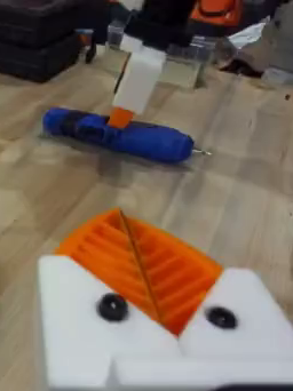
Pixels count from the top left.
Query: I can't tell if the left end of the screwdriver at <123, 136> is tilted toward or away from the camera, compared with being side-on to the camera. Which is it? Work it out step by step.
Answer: Ends: left <43, 118>; right <209, 156>
Axis, right to left (right, down, forward): x=-0.96, y=-0.28, z=0.08
Result: Away from the camera.
